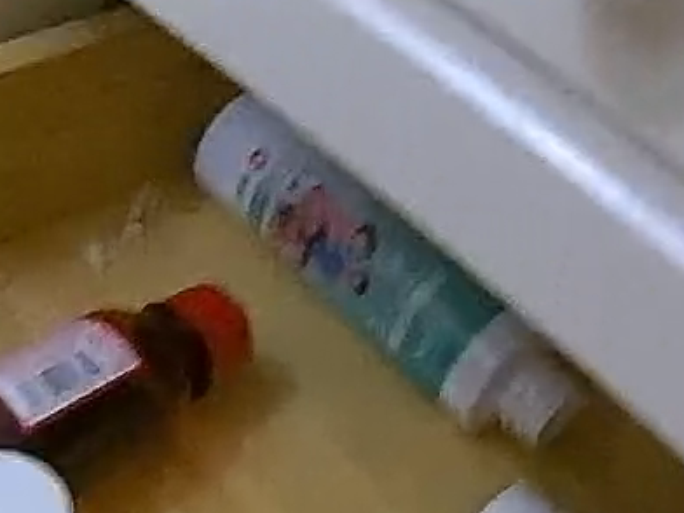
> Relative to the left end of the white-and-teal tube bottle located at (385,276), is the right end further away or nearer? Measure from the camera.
nearer
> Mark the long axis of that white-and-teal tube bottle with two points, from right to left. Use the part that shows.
(554,434) and (211,121)
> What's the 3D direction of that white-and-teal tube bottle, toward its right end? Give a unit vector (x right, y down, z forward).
(0.68, 0.62, -0.38)
